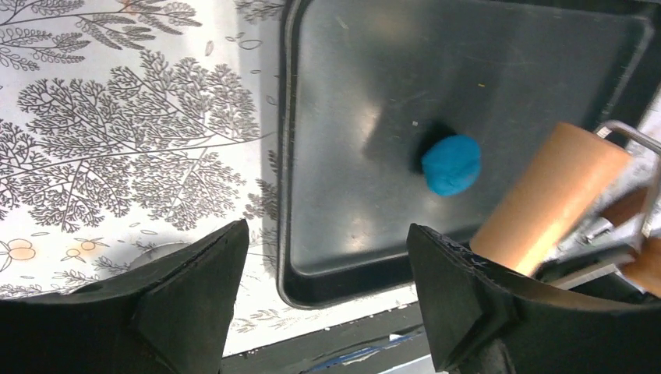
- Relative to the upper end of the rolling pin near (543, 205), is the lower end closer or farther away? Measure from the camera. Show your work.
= Ends: lower (494, 267); upper (598, 135)
Axis, upper to lower (right, down, forward): (-0.39, 0.83, 0.40)
Result: farther away
